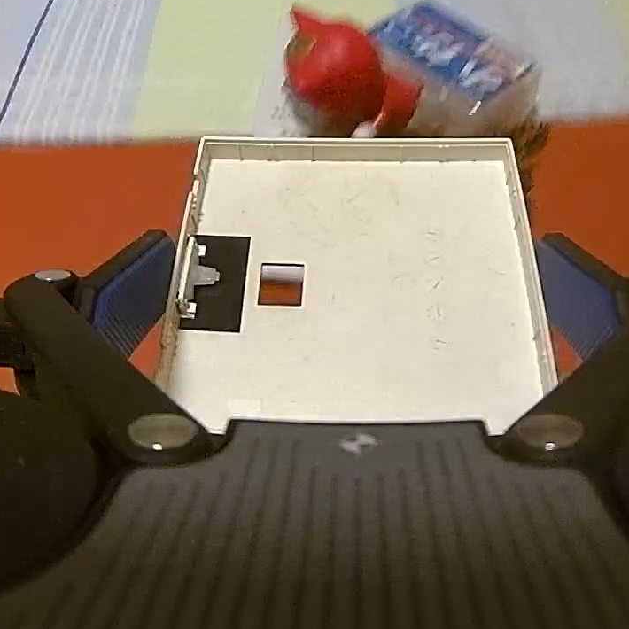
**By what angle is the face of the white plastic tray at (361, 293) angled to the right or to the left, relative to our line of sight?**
to the left by 2 deg

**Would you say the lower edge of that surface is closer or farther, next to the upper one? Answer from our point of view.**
closer

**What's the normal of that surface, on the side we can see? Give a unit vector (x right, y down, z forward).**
[-0.08, -0.46, -0.89]

